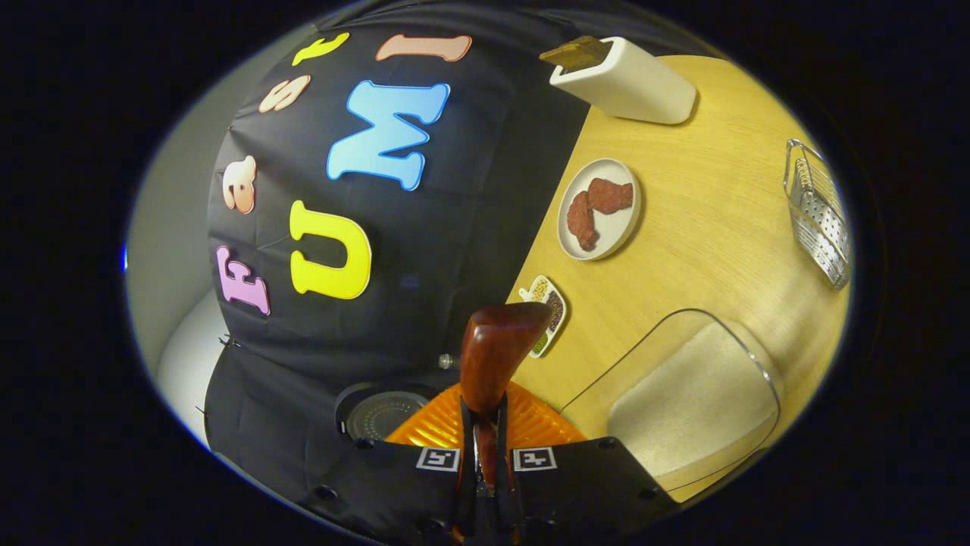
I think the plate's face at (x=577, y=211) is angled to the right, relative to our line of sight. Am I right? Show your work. Normal (right, down, forward): x=-0.93, y=-0.11, z=-0.36
Result: No.
